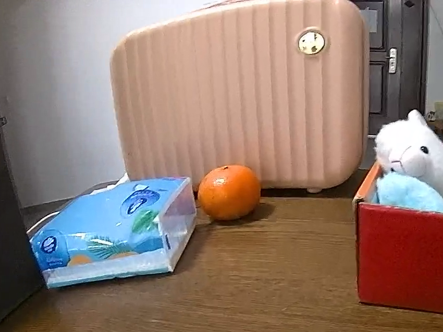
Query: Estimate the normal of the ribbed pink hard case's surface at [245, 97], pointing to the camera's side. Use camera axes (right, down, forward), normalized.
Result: (-0.39, 0.27, -0.88)
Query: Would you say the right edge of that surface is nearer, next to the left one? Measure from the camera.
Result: Yep
